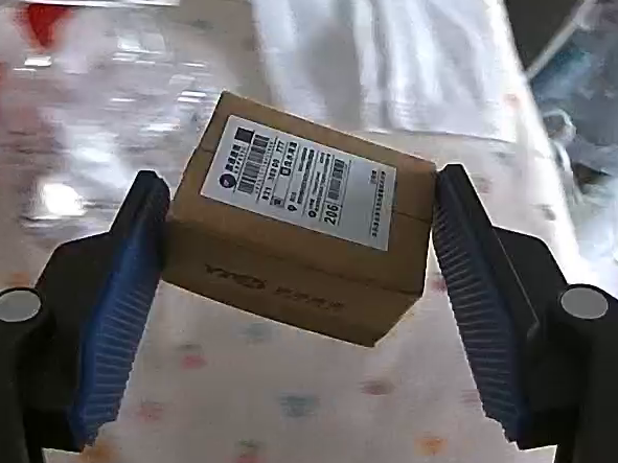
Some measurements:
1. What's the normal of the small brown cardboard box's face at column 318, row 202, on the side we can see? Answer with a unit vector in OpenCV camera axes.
(0.29, -0.42, -0.86)
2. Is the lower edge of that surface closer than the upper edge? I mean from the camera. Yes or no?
Yes
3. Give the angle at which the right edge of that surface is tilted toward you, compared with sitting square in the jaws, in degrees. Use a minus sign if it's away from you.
-15
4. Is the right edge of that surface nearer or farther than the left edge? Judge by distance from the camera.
Farther
